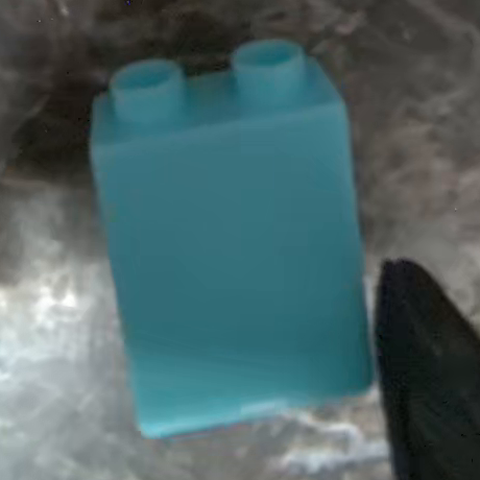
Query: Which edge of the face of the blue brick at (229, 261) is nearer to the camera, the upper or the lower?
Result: upper
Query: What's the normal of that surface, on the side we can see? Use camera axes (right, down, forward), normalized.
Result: [0.13, 0.54, -0.83]
